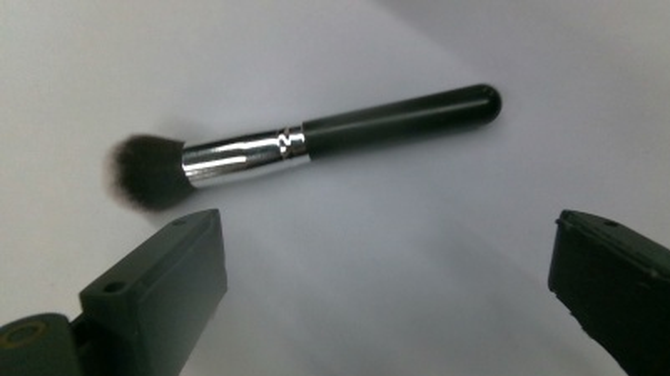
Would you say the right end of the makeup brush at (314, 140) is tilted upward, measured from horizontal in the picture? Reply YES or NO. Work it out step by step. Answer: Ends: right (500, 100); left (114, 184)
Result: YES
